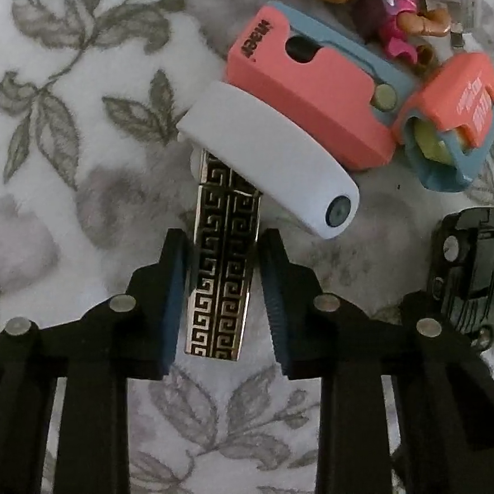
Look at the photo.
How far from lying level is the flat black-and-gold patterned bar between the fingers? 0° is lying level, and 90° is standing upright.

10 deg

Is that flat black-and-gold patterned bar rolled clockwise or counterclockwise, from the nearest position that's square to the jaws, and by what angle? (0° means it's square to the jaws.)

Clockwise by 4 deg

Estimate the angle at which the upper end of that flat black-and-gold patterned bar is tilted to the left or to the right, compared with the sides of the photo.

To the right by 5 deg

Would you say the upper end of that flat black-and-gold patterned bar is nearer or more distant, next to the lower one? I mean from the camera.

Nearer

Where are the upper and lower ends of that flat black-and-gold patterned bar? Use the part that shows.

<232, 154> and <213, 359>

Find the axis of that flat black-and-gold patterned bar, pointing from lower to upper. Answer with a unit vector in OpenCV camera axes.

x=0.10, y=-0.95, z=-0.30

